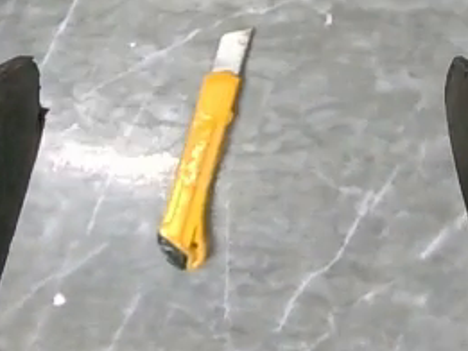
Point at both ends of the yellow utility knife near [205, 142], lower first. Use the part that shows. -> [172, 267] and [237, 26]
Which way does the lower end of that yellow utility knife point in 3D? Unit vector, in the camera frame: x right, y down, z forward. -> [-0.25, 0.94, 0.23]
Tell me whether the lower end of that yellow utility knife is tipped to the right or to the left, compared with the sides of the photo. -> Left
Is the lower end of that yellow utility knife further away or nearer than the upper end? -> Further away
